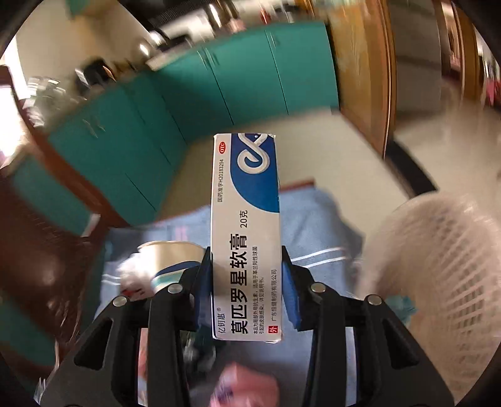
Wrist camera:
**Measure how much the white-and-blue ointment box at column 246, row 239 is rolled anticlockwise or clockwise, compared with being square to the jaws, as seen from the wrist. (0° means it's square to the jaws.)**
0 degrees

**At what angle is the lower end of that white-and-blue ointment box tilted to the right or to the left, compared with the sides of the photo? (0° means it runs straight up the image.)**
0 degrees

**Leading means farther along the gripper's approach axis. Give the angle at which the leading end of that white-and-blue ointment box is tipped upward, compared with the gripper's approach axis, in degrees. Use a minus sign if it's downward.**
61

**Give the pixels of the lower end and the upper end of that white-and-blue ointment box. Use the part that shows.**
column 246, row 344 and column 246, row 132

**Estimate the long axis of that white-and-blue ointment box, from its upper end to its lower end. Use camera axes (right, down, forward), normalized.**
[0.01, 0.97, -0.25]

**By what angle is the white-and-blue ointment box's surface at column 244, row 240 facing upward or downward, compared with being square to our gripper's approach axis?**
30 degrees up

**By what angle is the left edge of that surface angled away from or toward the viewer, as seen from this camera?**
2 degrees away

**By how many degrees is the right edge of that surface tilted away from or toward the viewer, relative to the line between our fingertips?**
1 degree toward

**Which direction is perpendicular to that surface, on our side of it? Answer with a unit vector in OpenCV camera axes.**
[-0.01, -0.26, -0.97]

